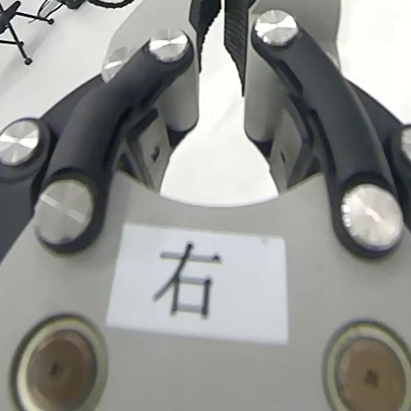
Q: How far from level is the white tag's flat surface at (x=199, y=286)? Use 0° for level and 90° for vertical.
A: 44°
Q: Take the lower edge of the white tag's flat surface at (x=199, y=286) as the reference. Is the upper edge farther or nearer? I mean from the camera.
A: farther
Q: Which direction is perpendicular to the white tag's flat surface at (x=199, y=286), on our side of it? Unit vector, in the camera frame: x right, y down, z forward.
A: (0.01, -0.31, -0.95)
